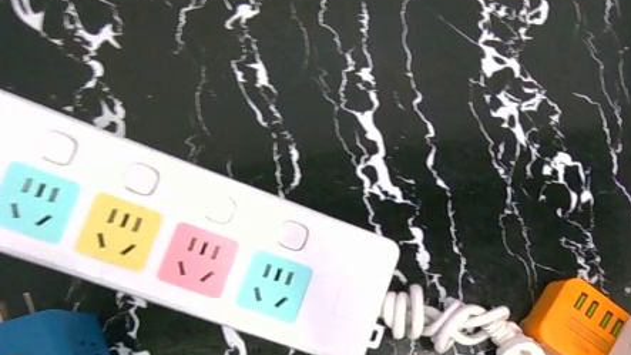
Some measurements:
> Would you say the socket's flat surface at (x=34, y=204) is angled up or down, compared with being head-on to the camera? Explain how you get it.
Normal (right, down, forward): [0.01, -0.27, -0.96]
Result: Up.
